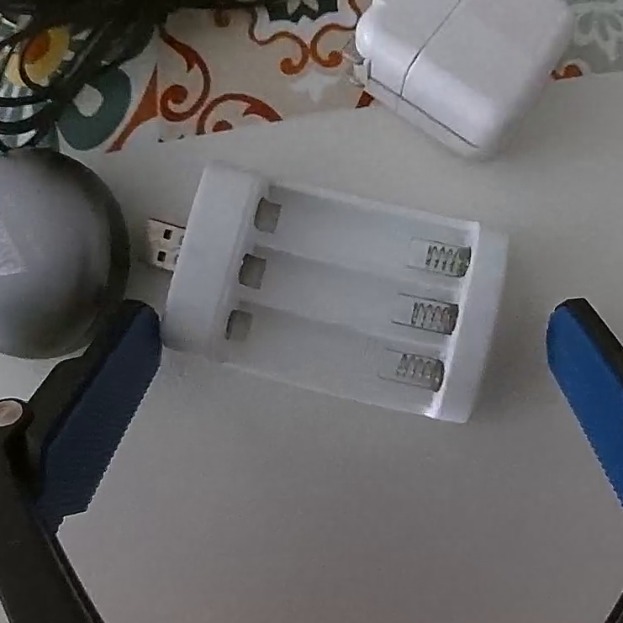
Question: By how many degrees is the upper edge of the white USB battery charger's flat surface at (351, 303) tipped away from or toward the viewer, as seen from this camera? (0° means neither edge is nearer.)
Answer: Away by 4°.

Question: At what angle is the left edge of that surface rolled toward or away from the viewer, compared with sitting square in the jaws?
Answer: Away by 1°.

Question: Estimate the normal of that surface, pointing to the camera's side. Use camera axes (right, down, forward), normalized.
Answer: x=-0.09, y=-0.05, z=-0.99

